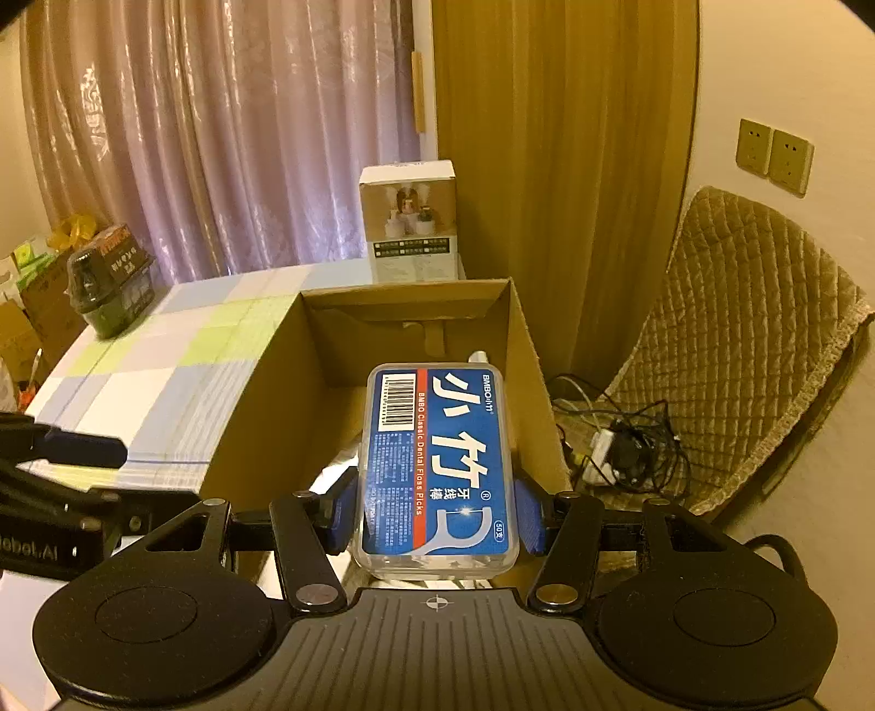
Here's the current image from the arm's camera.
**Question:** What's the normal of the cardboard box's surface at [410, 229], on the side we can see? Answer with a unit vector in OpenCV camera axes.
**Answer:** [0.05, 0.61, -0.79]

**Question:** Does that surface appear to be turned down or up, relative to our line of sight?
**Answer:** down

